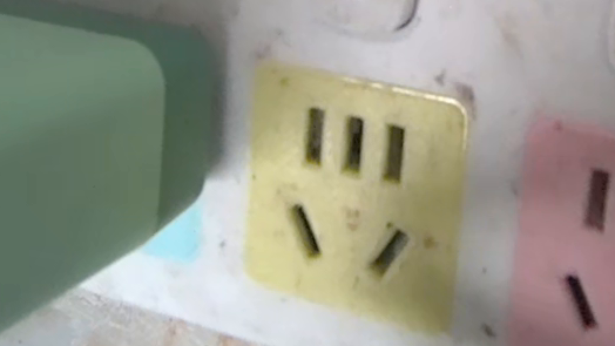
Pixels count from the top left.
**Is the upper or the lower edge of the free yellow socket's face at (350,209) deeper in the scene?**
Lower.

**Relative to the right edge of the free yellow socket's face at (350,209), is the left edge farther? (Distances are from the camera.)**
Yes.

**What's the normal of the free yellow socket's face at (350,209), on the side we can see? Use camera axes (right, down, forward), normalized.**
(-0.45, 0.36, -0.81)

